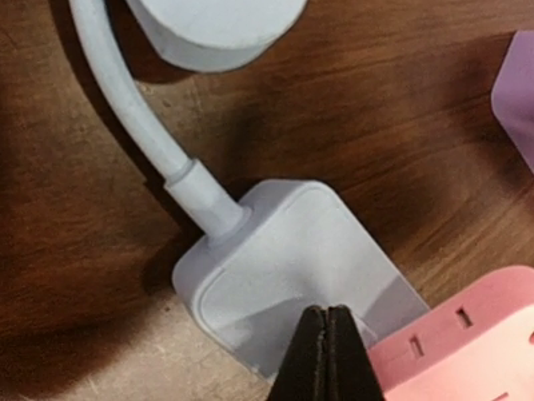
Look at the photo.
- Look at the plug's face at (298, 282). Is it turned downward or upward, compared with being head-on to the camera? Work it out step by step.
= Normal (right, down, forward): x=0.42, y=0.17, z=-0.89
Result: Down.
